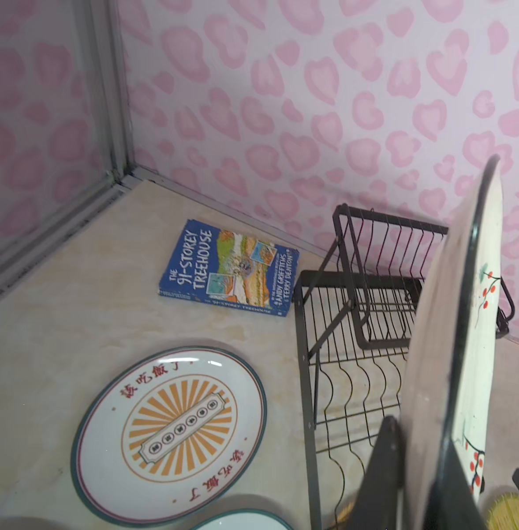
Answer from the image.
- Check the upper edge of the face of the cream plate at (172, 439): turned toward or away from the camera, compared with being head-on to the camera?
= away
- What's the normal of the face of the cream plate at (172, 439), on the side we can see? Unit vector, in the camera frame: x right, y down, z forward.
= [0.19, -0.54, -0.82]
